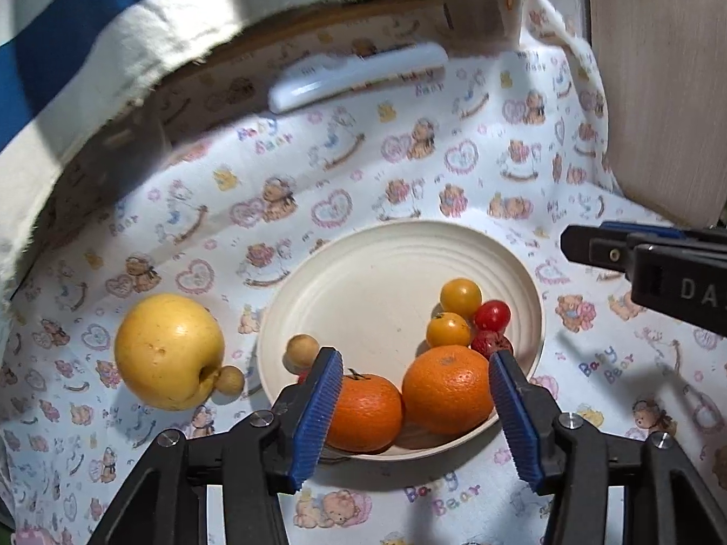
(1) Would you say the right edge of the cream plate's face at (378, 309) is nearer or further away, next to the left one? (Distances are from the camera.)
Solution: Nearer
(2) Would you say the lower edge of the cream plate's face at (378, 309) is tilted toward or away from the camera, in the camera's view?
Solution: Toward
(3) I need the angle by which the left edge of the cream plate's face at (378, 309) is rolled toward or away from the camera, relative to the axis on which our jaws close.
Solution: Away by 9°
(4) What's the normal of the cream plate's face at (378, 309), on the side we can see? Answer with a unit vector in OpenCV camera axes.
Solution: (-0.25, -0.67, -0.70)
